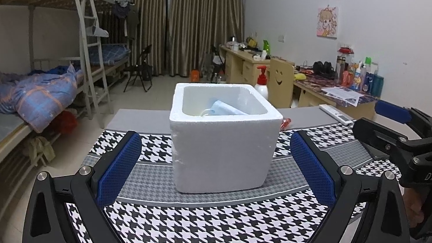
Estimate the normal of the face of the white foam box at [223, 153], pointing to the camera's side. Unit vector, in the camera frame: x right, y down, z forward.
[0.13, 0.48, -0.87]
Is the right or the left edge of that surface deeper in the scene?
Right.
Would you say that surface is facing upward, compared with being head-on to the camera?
No.
